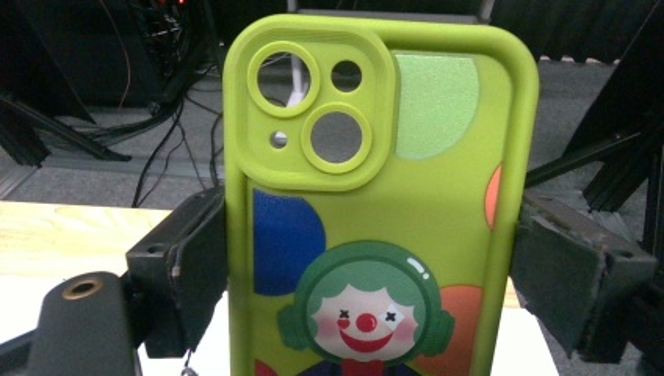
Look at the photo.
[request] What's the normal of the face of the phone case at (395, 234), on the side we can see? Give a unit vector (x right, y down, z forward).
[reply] [-0.01, 0.18, -0.98]
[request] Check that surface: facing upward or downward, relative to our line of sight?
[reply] down
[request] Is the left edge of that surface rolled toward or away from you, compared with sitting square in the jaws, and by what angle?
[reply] away by 1 degree
